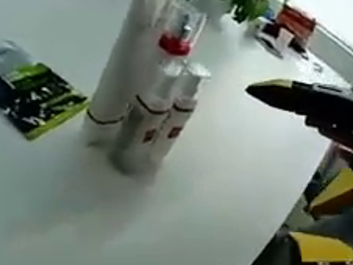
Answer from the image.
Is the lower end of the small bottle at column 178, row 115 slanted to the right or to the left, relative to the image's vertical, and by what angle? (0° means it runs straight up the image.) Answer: to the left by 25°
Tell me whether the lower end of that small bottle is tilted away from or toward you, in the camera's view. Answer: away from me
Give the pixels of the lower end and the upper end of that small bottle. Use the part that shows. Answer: column 154, row 165 and column 200, row 65
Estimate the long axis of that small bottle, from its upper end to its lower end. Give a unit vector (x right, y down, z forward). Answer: [-0.38, 0.79, 0.49]
